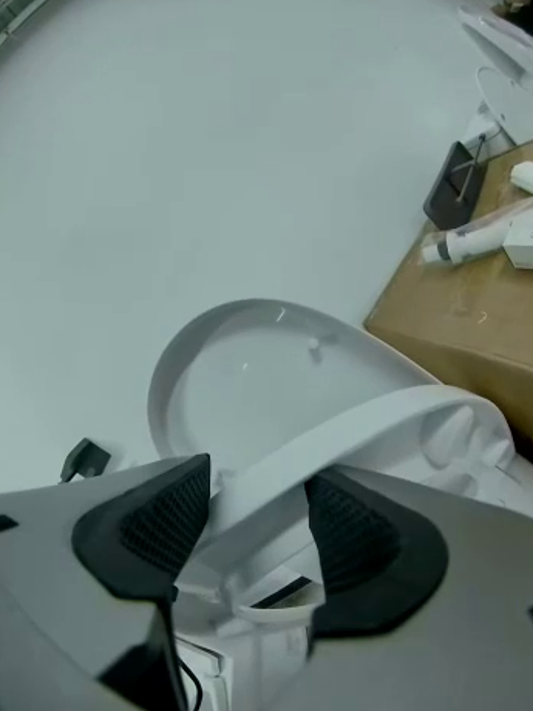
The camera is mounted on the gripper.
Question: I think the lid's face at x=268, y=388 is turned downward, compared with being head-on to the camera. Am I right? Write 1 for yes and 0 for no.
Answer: 1

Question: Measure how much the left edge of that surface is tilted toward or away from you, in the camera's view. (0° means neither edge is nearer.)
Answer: 2 degrees away from me

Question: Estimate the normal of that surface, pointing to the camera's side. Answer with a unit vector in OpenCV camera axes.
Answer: x=-0.04, y=0.12, z=-0.99

